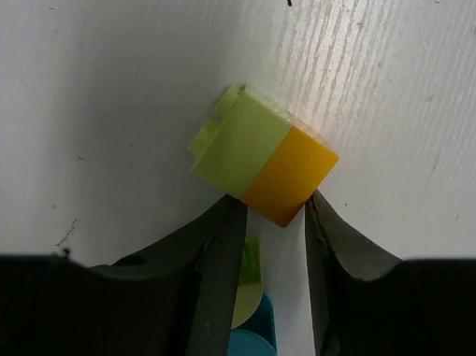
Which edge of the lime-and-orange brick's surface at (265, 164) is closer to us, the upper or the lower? upper
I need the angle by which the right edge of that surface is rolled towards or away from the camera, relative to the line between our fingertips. 5° away
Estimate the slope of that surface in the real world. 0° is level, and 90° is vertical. 1°
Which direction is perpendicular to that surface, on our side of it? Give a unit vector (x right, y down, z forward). (-0.05, 0.33, -0.94)
